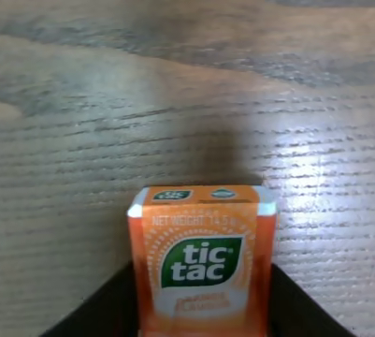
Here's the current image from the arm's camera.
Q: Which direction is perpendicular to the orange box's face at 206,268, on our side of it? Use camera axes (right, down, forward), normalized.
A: x=-0.02, y=0.19, z=-0.98
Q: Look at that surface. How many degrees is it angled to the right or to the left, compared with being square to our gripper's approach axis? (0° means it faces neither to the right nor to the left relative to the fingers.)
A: Right by 4°.
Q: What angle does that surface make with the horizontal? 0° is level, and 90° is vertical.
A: 4°.
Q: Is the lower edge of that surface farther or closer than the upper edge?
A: Farther.
